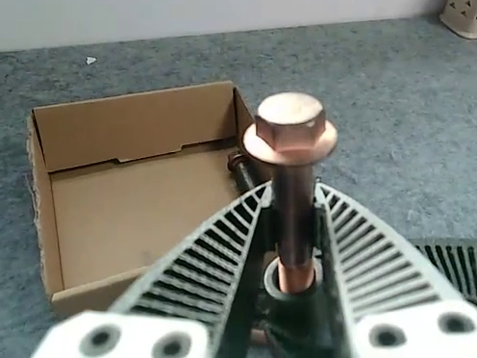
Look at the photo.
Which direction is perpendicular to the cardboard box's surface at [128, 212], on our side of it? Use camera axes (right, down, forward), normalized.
[0.08, -0.66, -0.75]
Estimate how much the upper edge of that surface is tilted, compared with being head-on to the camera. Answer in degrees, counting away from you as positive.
38
